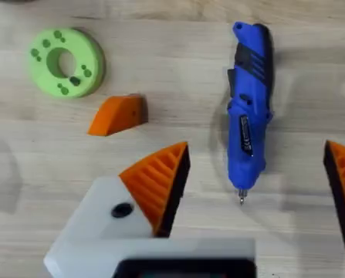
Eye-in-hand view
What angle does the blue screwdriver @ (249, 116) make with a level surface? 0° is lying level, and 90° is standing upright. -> 3 degrees
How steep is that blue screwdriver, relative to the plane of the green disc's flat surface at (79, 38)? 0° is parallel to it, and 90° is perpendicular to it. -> 4 degrees
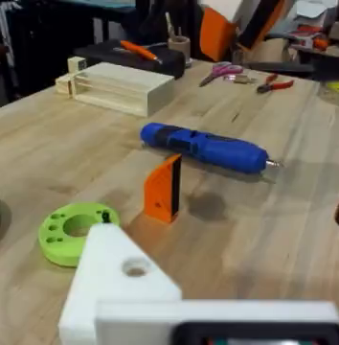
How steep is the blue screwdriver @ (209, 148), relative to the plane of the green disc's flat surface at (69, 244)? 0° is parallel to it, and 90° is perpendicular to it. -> 2 degrees
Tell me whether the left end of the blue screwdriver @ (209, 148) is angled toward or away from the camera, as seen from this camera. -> away
